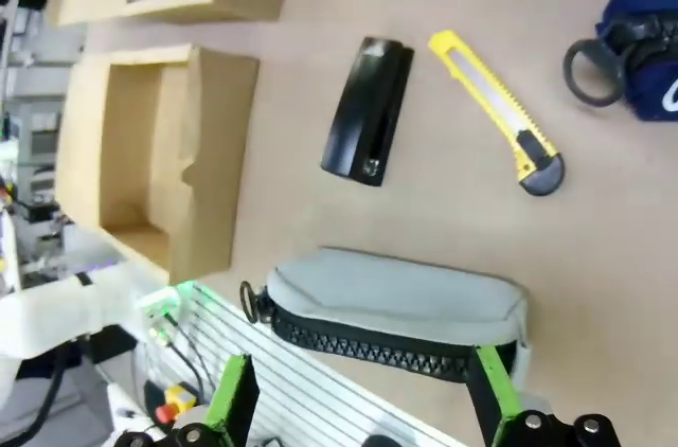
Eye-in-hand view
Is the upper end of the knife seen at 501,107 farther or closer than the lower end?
farther
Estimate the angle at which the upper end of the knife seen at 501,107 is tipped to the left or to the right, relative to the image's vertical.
38° left
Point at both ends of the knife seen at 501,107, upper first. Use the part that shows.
437,31 and 557,188
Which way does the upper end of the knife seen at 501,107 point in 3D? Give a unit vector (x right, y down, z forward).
[-0.50, -0.83, 0.23]
